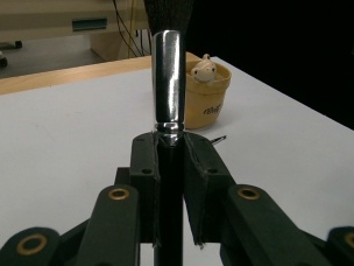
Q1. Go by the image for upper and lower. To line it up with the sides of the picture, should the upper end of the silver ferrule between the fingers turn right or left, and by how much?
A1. 0°

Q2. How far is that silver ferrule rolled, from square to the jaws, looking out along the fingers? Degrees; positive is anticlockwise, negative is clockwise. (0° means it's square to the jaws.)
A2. 0

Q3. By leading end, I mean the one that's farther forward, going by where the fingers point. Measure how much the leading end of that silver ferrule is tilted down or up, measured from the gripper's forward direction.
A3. 75° up

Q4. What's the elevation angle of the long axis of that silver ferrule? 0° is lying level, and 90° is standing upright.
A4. 52°

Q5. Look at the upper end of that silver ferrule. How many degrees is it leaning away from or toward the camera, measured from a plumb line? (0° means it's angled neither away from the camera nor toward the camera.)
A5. 36° away

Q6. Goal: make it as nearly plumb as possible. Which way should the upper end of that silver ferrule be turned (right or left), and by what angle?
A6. turn it 13° right

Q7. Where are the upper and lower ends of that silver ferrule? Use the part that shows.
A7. (169, 30) and (169, 145)

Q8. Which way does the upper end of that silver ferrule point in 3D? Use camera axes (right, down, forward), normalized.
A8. (0.00, -1.00, -0.02)

